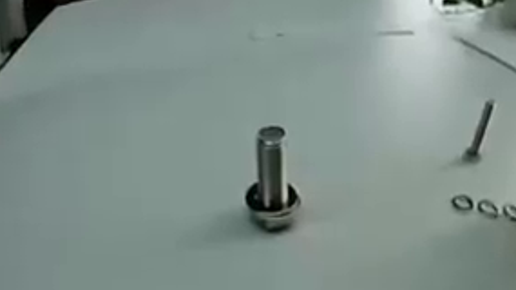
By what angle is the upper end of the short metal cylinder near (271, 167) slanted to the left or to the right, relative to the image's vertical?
3° left
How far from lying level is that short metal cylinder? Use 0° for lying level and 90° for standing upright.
86°
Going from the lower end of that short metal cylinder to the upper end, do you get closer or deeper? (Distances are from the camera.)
closer
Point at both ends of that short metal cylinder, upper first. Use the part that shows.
(269, 126) and (274, 209)
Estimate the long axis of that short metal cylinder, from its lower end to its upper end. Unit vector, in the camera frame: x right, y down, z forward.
[-0.06, -0.86, -0.50]
